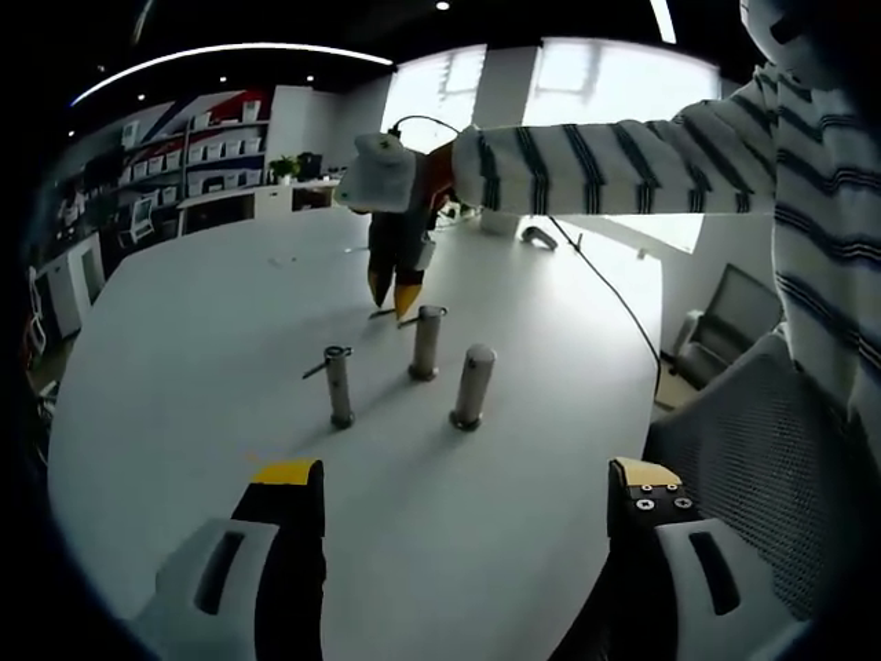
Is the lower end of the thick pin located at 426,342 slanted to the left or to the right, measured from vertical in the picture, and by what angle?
to the left by 6°
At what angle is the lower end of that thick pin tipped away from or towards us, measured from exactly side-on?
away from us by 36°
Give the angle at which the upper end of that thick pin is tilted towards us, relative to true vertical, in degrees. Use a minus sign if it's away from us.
2
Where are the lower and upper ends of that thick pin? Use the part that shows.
422,380 and 430,305
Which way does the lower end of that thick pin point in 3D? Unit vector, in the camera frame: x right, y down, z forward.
[-0.11, 0.84, 0.53]
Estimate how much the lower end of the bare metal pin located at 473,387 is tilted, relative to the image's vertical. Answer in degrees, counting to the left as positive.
14
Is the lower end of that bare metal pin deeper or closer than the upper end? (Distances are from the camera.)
deeper
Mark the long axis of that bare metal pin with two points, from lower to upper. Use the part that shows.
462,430 and 483,345
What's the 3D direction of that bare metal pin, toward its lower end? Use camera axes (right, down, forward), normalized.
[-0.12, 0.86, 0.50]
